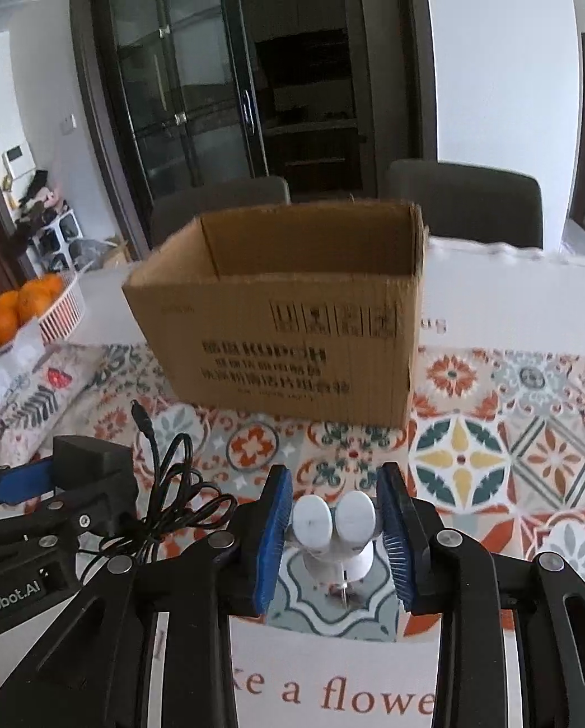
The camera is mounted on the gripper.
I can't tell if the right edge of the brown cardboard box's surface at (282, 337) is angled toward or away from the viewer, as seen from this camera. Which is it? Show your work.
Normal (right, down, forward): (-0.29, 0.70, -0.65)
Result: Toward

